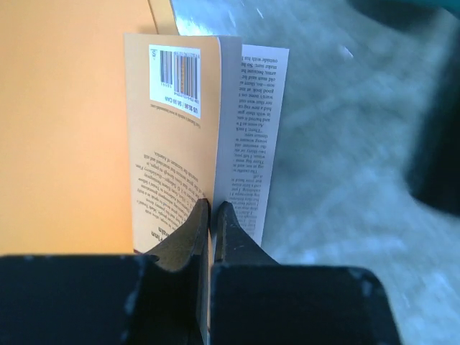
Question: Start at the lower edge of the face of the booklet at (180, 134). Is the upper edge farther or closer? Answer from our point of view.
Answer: Closer

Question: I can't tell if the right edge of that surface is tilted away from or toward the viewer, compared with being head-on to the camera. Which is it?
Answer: Toward

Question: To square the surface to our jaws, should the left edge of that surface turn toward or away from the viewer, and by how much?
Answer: Turn it toward the viewer by 45 degrees

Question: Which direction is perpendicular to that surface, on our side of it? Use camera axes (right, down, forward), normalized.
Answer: (-0.71, 0.19, -0.67)

